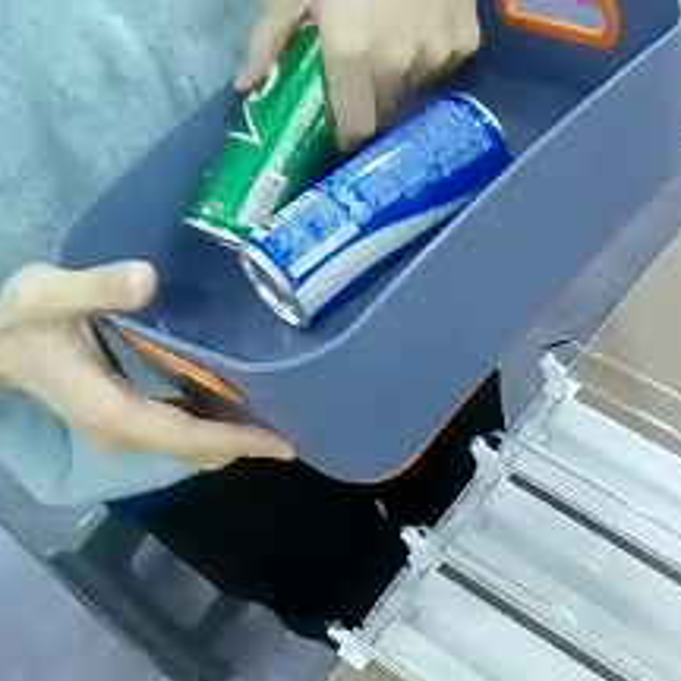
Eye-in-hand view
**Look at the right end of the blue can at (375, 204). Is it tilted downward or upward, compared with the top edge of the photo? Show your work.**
Ends: right (494, 117); left (260, 295)
Result: upward

